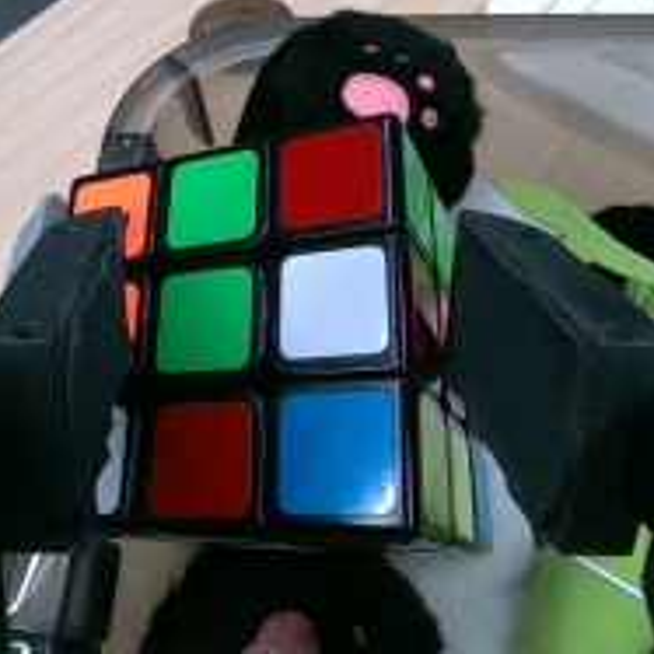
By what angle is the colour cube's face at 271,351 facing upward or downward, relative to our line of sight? up by 18°
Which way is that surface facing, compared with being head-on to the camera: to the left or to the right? left
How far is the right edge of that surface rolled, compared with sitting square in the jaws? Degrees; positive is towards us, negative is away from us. 24
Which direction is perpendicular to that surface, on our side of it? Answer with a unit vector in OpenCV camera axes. (-0.30, -0.32, -0.90)
